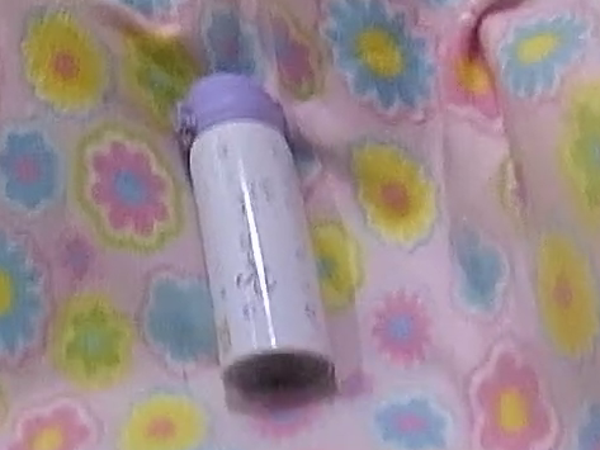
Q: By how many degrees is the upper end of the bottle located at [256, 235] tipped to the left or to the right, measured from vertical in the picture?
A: to the left by 10°
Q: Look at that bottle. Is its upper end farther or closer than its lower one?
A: farther
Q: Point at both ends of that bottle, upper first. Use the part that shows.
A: [221, 73] and [281, 400]
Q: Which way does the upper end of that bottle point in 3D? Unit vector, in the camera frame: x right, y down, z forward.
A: (-0.14, -0.83, 0.54)
